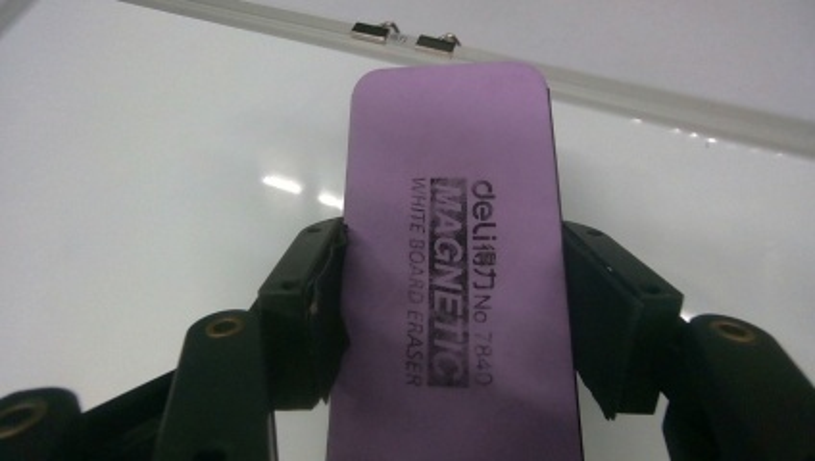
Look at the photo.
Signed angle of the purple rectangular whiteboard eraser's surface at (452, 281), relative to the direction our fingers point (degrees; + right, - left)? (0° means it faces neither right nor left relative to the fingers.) -9
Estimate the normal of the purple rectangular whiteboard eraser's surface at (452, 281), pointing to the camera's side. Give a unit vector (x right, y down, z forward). [-0.12, -0.24, -0.96]
